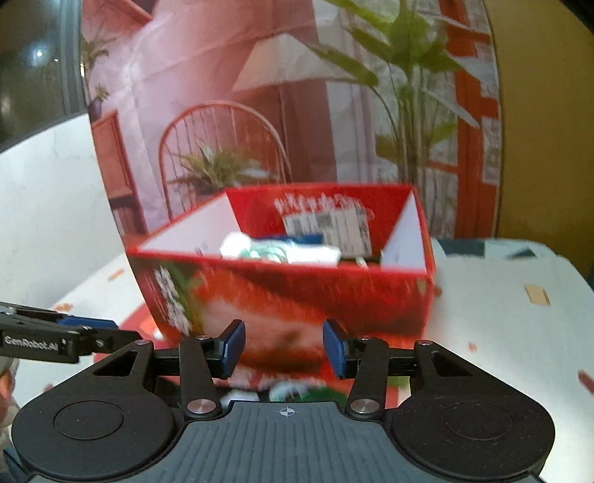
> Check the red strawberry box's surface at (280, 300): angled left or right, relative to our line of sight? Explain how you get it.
Normal (right, down, forward): x=-0.34, y=0.43, z=-0.84
Result: Left
